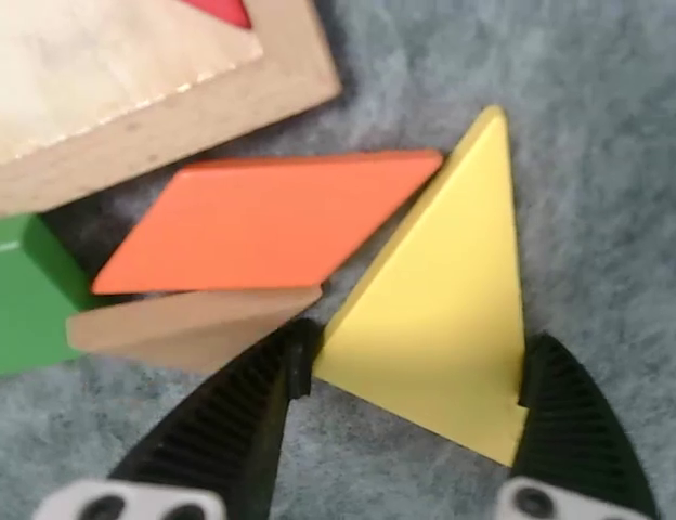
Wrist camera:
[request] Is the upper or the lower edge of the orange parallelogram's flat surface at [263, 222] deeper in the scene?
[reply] Lower
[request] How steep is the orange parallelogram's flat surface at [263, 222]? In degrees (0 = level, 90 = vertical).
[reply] 3°
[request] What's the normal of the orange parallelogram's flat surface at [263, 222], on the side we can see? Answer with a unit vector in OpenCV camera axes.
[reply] (0.03, 0.50, -0.87)
